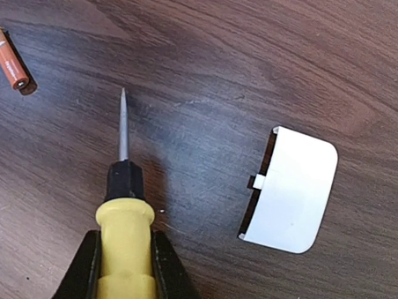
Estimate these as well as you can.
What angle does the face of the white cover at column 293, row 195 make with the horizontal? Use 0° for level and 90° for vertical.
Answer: 0 degrees
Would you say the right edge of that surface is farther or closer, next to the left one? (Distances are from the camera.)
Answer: farther
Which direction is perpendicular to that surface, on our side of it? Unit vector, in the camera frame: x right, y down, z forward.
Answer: x=0.10, y=-0.08, z=-0.99
